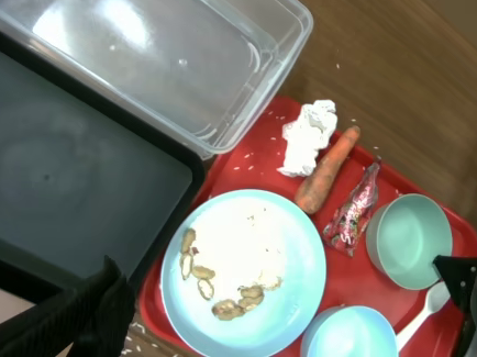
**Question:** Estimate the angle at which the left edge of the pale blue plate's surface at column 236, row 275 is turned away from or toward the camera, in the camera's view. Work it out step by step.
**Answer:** Normal (right, down, forward): x=0.20, y=-0.09, z=-0.98
Result: Toward by 12°.

